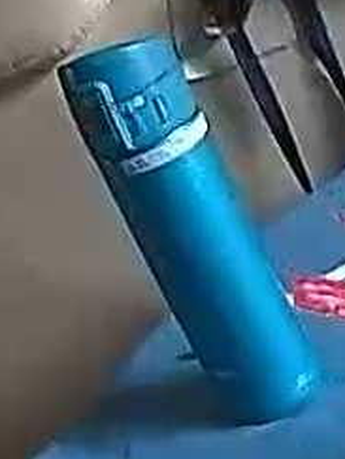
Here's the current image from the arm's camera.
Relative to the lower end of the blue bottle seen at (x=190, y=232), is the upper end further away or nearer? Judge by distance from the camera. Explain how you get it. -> Ends: upper (x=104, y=44); lower (x=285, y=415)
Axis, lower to upper (right, down, forward): [-0.41, -0.82, -0.39]
Result: nearer
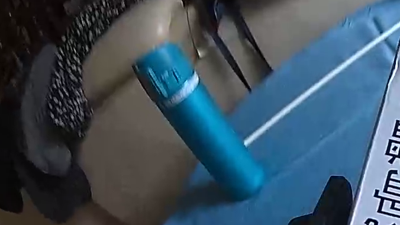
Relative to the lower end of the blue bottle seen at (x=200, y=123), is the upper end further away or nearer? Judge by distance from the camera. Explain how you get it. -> Ends: upper (x=151, y=49); lower (x=255, y=193)
Axis, lower to upper (right, down, forward): [-0.56, -0.75, -0.35]
Result: nearer
